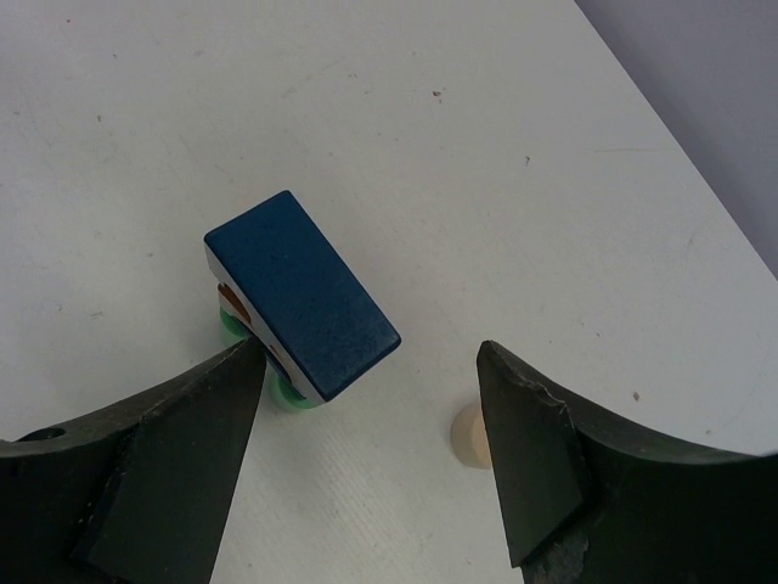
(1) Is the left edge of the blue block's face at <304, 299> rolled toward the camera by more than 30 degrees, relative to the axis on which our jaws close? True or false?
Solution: False.
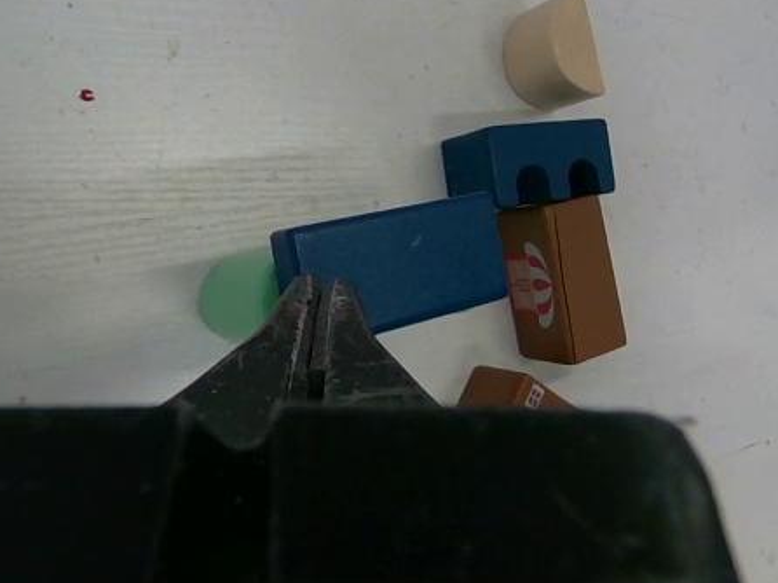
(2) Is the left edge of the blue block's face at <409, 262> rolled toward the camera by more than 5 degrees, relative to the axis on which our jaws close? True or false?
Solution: True.
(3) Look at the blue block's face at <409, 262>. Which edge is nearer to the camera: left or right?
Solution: Left.
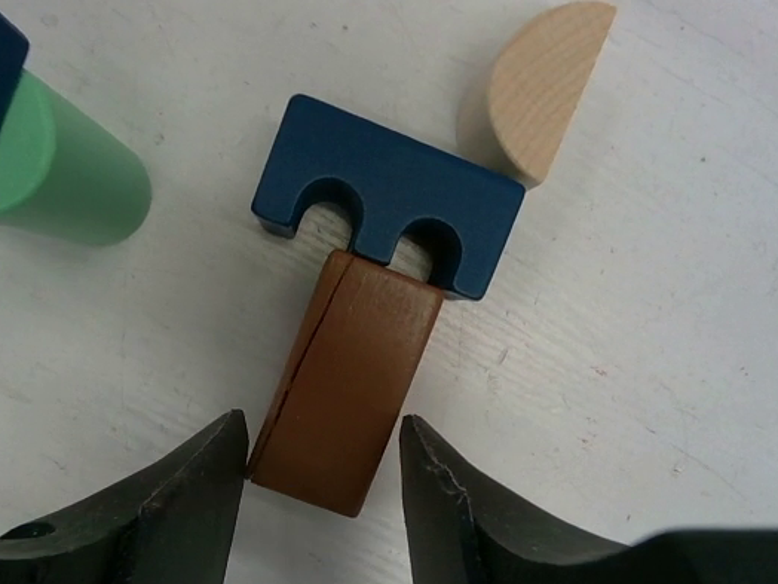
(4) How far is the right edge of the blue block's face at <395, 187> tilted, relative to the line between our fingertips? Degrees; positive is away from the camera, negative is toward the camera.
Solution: 3
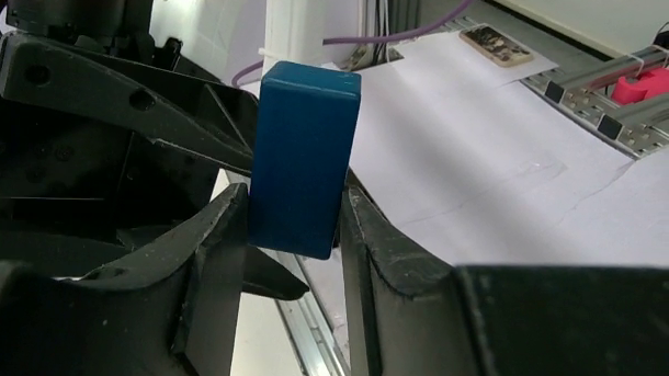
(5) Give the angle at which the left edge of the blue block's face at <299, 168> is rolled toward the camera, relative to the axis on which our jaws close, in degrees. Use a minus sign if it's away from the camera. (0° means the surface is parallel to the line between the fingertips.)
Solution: -5
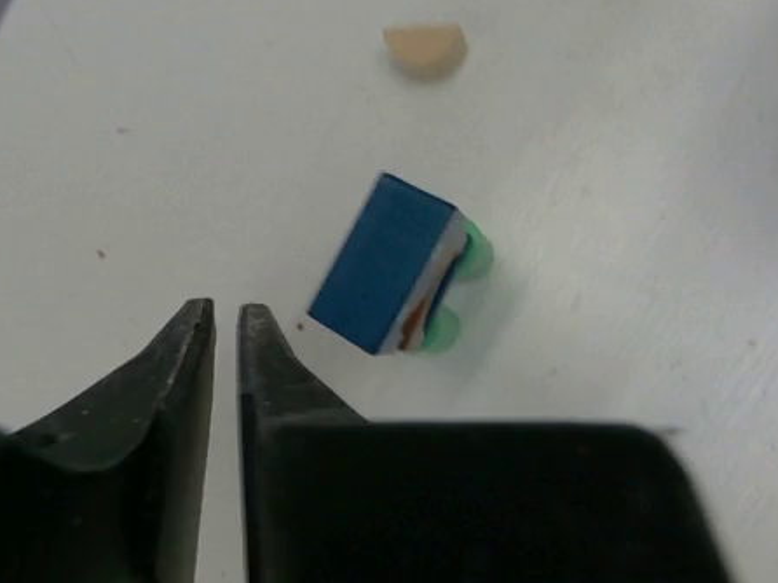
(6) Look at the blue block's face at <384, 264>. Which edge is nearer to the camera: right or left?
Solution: Right.
